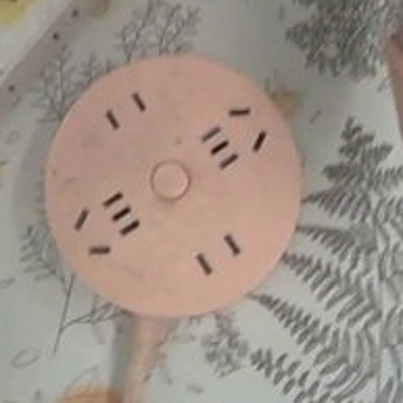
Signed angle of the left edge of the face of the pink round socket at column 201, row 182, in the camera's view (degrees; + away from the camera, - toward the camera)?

5

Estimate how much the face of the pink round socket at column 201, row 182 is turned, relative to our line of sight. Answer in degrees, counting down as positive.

-6

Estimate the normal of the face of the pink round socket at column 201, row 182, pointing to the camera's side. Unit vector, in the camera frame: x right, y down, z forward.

(-0.09, -0.08, -0.99)

